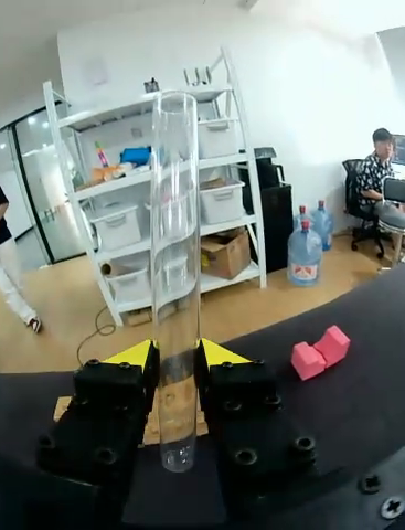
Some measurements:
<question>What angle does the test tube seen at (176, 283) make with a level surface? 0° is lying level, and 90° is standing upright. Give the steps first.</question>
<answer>Ends: upper (176, 92); lower (180, 472)
Axis, lower to upper (right, down, forward): (-0.01, -1.00, -0.04)
Up: (-0.16, -0.87, -0.46)
Result: 63°.</answer>
